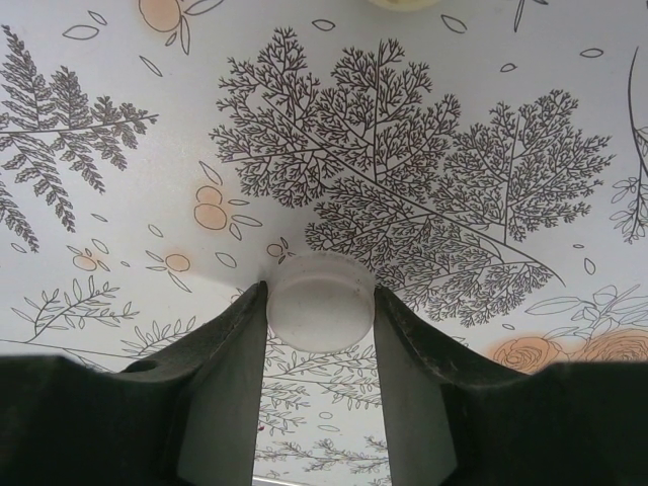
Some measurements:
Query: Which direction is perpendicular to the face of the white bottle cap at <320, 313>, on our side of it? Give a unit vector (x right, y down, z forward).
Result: [-0.01, 0.51, -0.86]
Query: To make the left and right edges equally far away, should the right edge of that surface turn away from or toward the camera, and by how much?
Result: Turn it 1 degree away from the camera
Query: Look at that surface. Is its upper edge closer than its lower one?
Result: Yes
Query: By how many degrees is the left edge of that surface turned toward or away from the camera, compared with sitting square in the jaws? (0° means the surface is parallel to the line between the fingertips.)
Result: 0 degrees
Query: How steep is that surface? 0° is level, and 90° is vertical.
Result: 3 degrees
